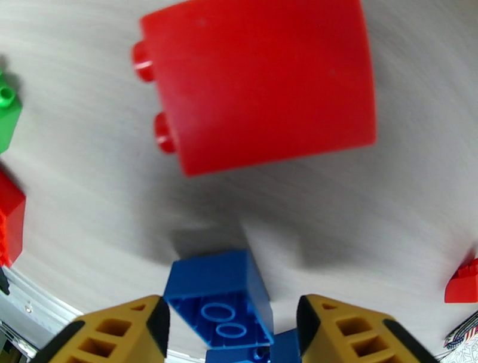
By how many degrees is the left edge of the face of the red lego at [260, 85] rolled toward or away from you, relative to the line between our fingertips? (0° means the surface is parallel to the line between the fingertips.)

away from me by 3°

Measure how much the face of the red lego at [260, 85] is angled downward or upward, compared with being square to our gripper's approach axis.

downward by 1°

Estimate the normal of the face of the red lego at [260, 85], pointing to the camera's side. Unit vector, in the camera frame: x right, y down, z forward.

(-0.04, 0.46, -0.88)

